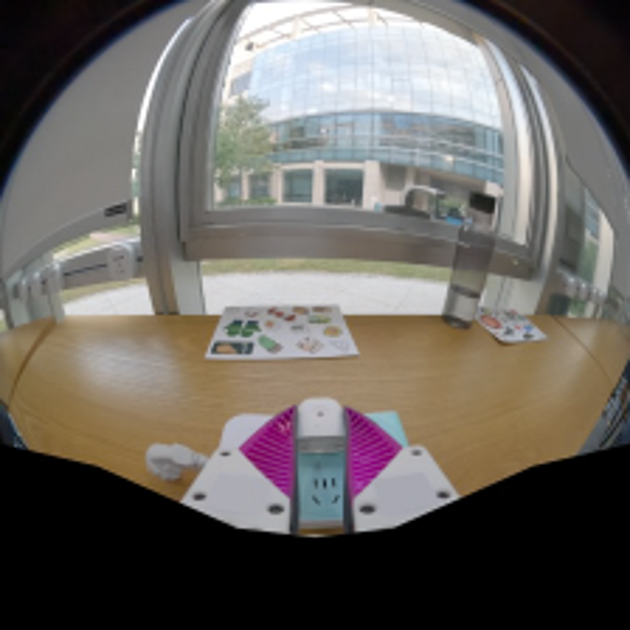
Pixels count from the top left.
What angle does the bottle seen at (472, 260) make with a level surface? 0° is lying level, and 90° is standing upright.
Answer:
87°.
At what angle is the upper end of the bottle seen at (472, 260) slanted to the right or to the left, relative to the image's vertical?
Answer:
To the right by 12°.
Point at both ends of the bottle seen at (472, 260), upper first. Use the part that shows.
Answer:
(482, 193) and (454, 326)
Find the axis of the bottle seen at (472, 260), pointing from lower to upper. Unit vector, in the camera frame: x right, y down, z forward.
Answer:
(0.07, -0.90, -0.43)
